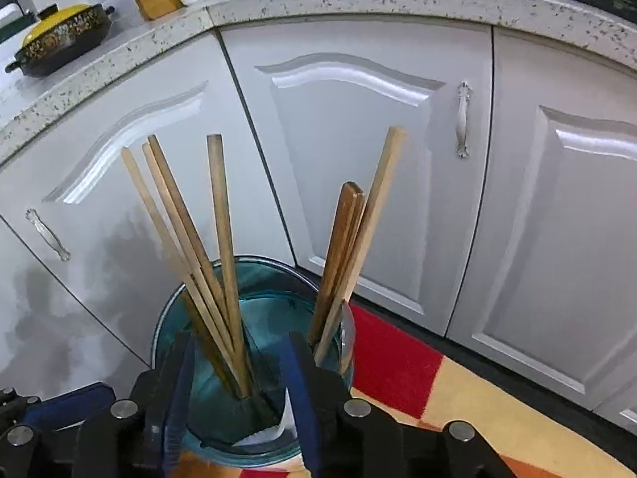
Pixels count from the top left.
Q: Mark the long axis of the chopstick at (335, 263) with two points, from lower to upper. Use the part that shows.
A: (310, 343) and (355, 183)
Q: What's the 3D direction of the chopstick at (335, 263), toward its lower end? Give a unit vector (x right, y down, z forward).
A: (-0.16, 0.76, 0.63)
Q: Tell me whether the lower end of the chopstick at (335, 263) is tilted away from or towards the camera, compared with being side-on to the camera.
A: Away from the camera.
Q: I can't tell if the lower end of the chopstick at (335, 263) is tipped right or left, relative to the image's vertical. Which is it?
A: Left.
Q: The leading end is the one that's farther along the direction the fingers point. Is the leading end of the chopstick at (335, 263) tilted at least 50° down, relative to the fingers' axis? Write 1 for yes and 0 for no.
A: 1
